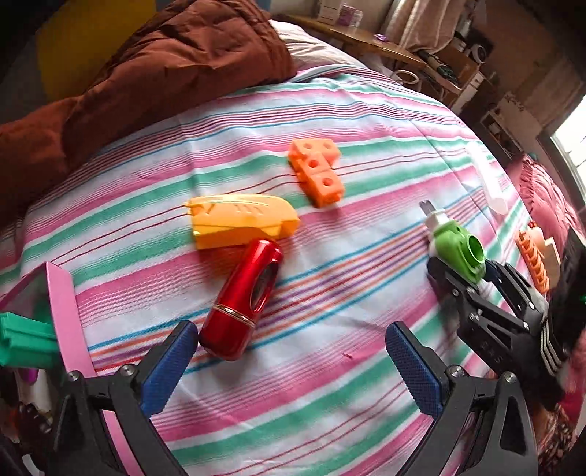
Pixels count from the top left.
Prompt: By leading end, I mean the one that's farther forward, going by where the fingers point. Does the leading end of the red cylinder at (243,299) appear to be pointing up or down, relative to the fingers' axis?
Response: up

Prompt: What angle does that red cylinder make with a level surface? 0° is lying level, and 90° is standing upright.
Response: 3 degrees

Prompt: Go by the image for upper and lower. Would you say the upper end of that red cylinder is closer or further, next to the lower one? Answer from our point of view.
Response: further

